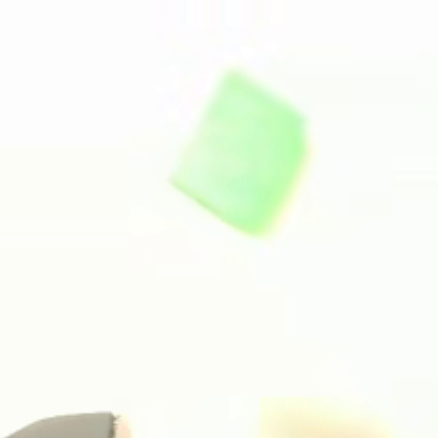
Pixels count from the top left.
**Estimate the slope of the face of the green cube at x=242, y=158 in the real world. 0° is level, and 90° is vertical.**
0 degrees

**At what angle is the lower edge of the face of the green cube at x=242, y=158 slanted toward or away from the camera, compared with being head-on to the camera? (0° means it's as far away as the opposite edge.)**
toward by 4 degrees

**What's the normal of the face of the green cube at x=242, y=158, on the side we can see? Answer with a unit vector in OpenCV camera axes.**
[-0.01, 0.00, -1.00]

